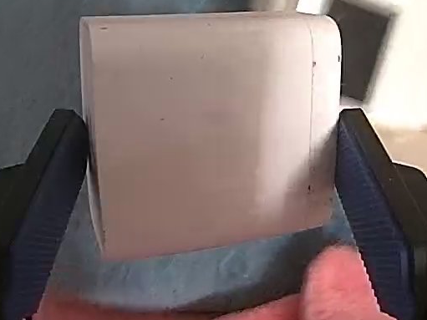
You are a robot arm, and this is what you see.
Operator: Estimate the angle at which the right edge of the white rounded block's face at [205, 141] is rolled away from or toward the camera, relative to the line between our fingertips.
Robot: 16 deg away from the camera
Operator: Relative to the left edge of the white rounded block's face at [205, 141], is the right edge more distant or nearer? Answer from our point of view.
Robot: more distant
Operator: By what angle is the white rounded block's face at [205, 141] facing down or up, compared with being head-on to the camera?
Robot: 13 deg down
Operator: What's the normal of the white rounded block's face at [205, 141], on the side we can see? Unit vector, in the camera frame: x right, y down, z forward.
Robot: x=0.31, y=0.25, z=-0.92
